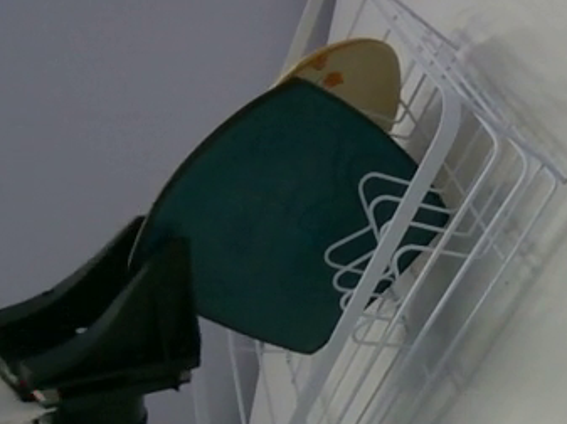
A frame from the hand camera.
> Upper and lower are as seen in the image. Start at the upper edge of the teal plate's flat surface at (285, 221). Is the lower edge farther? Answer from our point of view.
yes
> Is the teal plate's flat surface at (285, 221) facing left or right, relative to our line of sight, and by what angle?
right by 12°
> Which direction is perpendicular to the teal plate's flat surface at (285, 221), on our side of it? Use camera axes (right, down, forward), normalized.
x=0.20, y=0.36, z=-0.91
